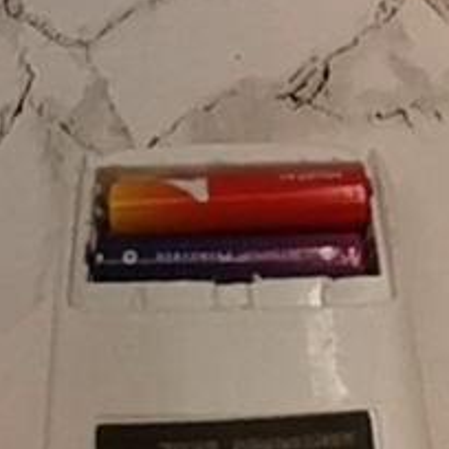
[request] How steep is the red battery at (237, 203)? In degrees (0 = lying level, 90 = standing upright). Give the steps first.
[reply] Ends: right (371, 198); left (104, 207)
Axis, left to right (right, down, forward): [1.00, -0.03, -0.03]
Up: [-0.24, -0.51, -0.82]
Result: 12 deg
